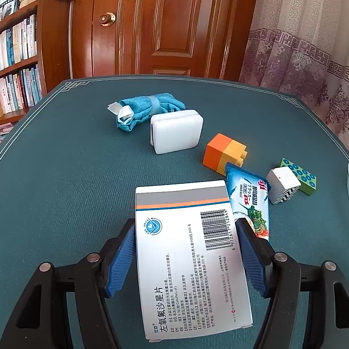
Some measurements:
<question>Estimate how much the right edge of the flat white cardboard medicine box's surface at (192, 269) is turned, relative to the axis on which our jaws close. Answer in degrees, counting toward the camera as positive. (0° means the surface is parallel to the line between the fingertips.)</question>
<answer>-3</answer>
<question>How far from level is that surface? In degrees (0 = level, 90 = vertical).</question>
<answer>11 degrees</answer>
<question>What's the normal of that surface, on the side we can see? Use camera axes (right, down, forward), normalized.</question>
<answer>x=0.01, y=-0.52, z=-0.85</answer>
